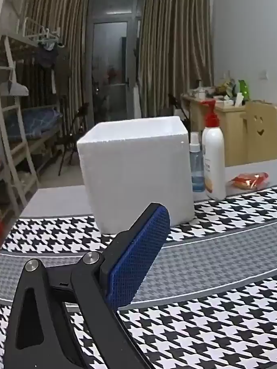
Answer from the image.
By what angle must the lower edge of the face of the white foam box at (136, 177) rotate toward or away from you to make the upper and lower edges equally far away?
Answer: turn it 24° toward me
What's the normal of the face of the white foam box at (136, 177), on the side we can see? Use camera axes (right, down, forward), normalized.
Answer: [-0.03, 0.43, -0.90]
